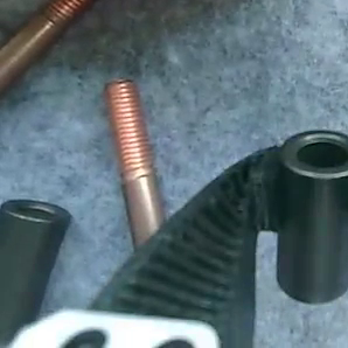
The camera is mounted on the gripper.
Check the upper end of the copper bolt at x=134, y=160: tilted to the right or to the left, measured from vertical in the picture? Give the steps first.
Ends: upper x=119, y=80; lower x=150, y=242
Result: Left.

